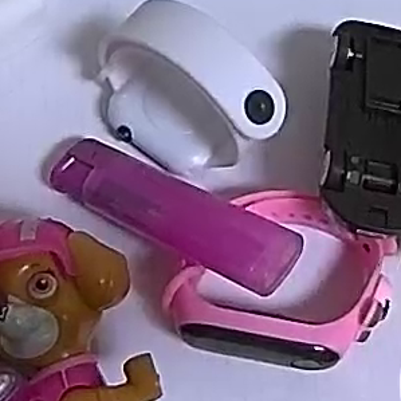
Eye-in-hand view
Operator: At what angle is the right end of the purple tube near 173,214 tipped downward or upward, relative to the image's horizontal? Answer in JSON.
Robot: {"direction": "down", "degrees": 27}
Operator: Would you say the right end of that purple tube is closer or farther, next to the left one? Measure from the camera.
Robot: closer
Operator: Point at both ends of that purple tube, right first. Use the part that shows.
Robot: 291,274 and 54,152
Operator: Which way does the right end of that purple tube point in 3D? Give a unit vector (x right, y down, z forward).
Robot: (0.77, 0.38, -0.52)
